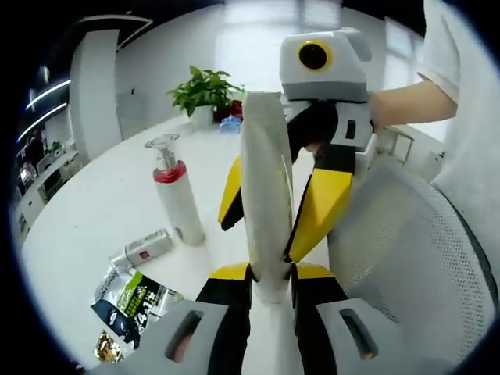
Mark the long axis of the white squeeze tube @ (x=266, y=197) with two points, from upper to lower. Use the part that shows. (x=261, y=91) and (x=271, y=303)
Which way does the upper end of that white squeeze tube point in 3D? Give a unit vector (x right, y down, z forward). [-0.08, -0.94, -0.32]
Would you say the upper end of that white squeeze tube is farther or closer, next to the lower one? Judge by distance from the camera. closer
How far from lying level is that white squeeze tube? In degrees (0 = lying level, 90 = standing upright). 74°
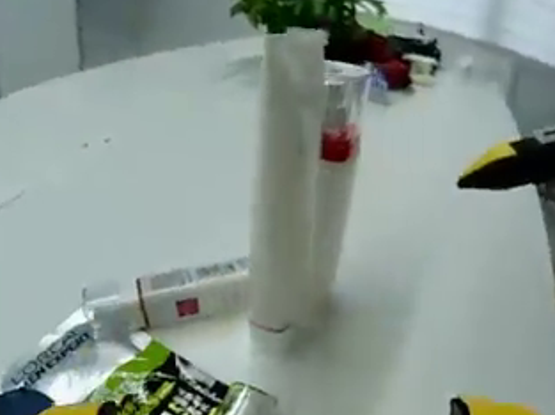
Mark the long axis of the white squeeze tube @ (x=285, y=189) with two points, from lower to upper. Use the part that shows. (x=274, y=350) and (x=295, y=29)
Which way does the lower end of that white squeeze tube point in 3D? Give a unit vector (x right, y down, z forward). [-0.05, 0.85, 0.53]
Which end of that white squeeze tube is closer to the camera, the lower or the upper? the upper end
